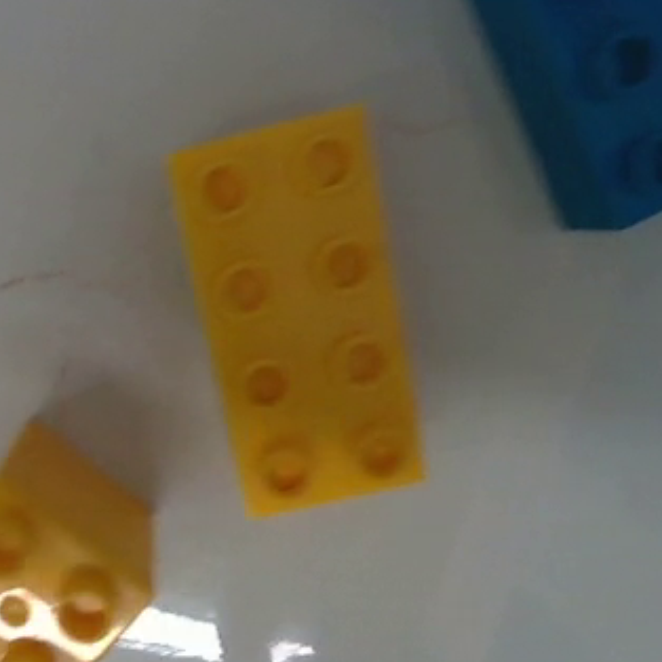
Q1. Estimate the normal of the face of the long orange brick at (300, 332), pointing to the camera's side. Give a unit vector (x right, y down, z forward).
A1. x=0.19, y=0.11, z=-0.98

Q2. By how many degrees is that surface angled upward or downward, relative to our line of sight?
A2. 6° down

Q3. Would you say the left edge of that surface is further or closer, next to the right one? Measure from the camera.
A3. closer

